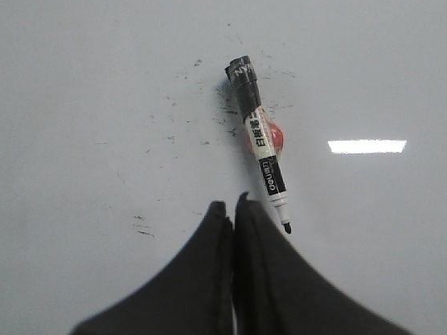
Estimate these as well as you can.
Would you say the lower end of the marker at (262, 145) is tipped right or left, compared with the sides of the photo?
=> right
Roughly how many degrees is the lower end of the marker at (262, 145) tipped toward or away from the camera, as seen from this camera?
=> toward the camera by 4 degrees
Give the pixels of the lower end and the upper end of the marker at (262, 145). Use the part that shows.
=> (289, 233) and (236, 58)
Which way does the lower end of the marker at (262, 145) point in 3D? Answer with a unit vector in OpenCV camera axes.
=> x=0.28, y=0.96, z=-0.04
